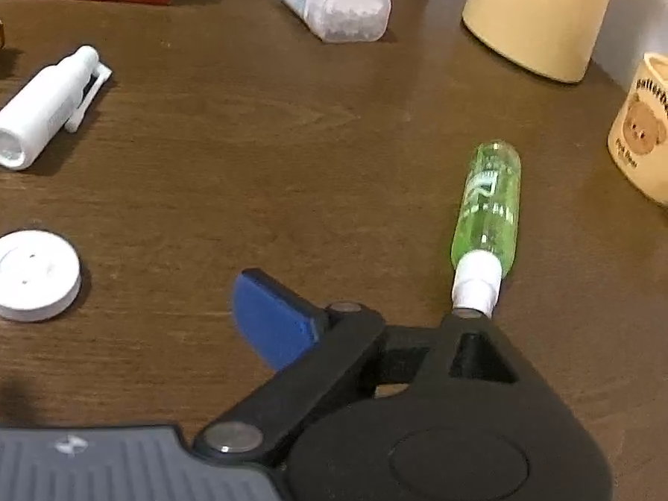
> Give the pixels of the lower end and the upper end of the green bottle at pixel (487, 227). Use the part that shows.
(472, 313) and (496, 140)
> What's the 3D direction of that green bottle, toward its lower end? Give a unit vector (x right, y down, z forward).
[-0.31, 0.69, -0.66]
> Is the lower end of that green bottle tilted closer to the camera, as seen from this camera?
Yes.
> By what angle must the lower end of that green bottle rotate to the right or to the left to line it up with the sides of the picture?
Turn it 8° to the right.
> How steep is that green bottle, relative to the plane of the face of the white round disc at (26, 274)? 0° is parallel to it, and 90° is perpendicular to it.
2°.
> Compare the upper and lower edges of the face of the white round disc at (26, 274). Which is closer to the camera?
The lower edge.
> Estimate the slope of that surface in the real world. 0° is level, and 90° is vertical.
2°.
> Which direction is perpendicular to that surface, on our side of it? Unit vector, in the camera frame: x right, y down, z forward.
[0.29, -0.63, -0.72]
